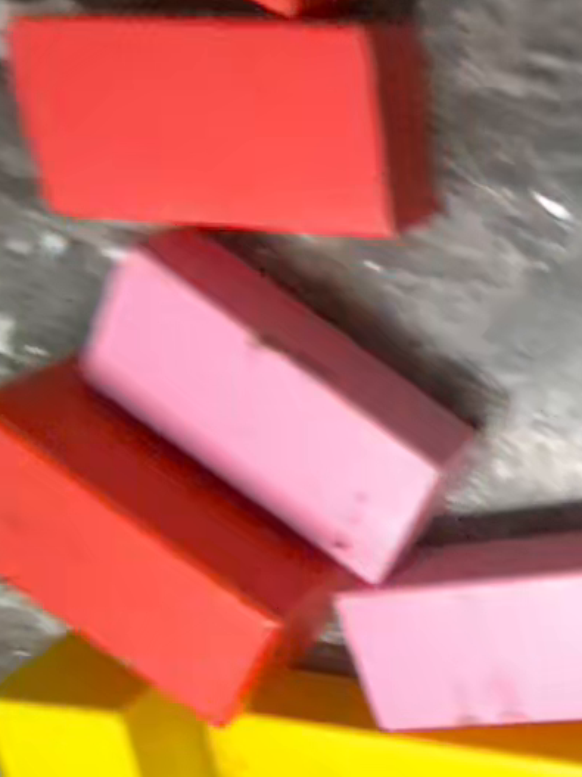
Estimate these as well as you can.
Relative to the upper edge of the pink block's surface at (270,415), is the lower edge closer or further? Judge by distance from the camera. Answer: Further.
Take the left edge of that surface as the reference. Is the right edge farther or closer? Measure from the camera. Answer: Closer.
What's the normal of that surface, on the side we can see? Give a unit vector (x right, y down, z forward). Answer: [-0.57, 0.36, -0.74]
